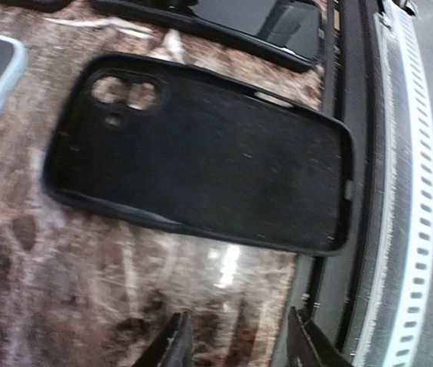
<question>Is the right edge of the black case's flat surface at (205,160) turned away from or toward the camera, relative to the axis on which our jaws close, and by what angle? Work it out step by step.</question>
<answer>Normal (right, down, forward): [0.23, -0.20, -0.95]
Line between the fingertips: [1.00, -0.02, -0.08]
Result: 18 deg away</answer>
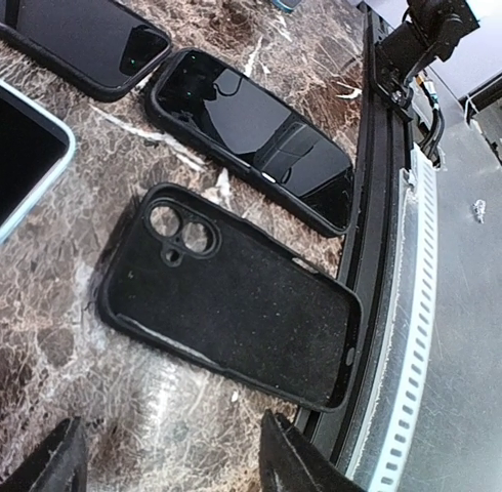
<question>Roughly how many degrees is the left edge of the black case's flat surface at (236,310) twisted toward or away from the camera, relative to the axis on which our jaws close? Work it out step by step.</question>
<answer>Normal (right, down, forward): [0.56, -0.31, -0.77]
Line between the fingertips: [0.97, -0.02, 0.23]
Result: 22 deg toward</answer>
